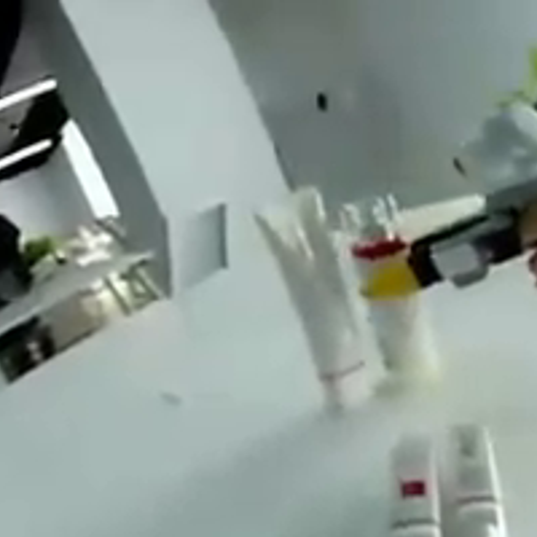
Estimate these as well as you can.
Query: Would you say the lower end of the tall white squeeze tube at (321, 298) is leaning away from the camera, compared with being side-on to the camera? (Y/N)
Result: Y
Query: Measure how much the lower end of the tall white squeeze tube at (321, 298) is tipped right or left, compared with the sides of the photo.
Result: 18 degrees right
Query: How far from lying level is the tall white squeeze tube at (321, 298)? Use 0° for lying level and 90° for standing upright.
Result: 88 degrees
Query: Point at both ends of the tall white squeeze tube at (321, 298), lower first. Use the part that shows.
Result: (353, 406) and (285, 193)
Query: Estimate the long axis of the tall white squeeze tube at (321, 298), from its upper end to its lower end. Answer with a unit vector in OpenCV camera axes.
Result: x=0.31, y=0.94, z=0.16
